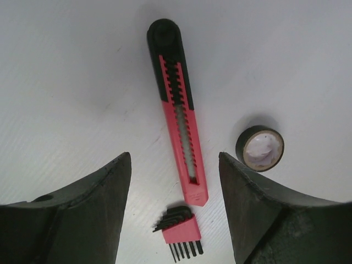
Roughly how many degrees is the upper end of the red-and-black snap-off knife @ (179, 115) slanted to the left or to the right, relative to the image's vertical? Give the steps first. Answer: Ends: upper (160, 19); lower (198, 206)
Result: 11 deg to the left
